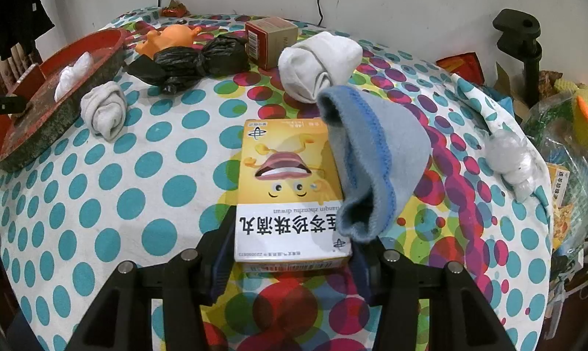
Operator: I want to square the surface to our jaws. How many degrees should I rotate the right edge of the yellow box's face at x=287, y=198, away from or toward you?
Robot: 0°
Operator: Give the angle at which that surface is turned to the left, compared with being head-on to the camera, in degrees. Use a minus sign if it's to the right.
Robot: 0
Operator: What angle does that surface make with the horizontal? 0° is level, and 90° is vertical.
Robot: 3°
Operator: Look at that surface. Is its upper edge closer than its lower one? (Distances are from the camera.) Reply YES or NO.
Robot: NO
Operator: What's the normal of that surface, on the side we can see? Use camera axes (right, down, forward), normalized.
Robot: [0.02, -0.55, -0.84]
